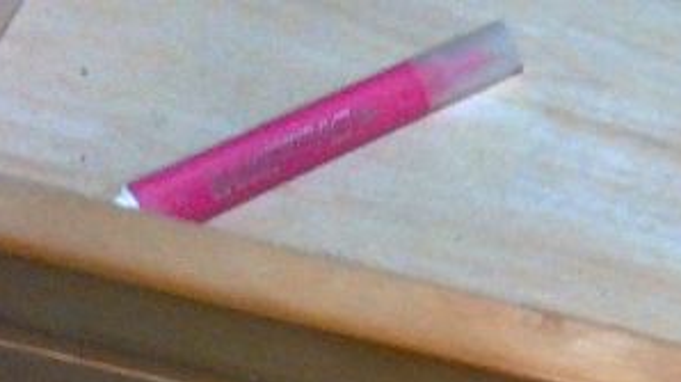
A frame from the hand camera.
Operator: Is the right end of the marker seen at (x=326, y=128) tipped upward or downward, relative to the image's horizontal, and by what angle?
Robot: 25° upward.
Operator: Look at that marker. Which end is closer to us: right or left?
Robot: The left end.
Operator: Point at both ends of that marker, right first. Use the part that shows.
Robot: (x=511, y=42) and (x=130, y=220)
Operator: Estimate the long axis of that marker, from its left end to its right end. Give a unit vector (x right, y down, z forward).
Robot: x=0.86, y=-0.47, z=0.19
